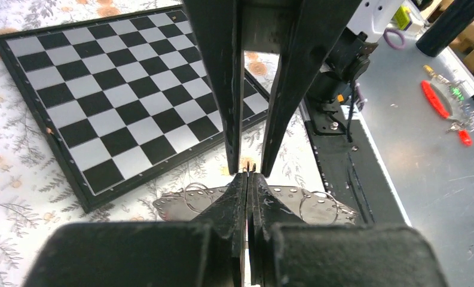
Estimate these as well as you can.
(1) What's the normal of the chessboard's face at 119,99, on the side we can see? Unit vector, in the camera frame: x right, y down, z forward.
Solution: (0.20, -0.54, -0.82)
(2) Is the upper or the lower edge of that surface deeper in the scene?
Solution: upper
